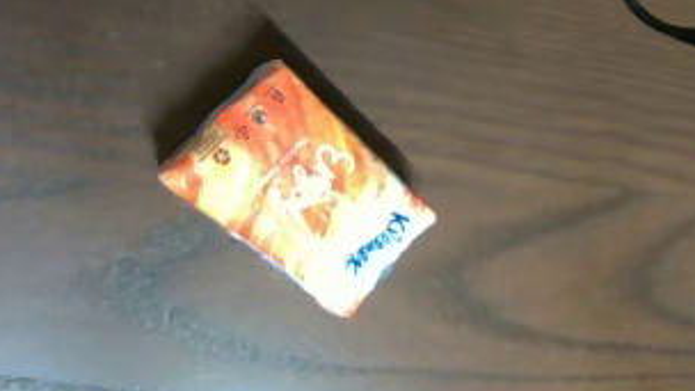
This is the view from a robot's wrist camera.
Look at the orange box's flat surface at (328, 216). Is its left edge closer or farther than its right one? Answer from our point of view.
closer

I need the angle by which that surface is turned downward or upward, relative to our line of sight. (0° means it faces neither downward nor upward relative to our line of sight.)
13 degrees downward

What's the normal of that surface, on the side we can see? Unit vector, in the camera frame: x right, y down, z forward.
(0.25, 0.19, -0.95)

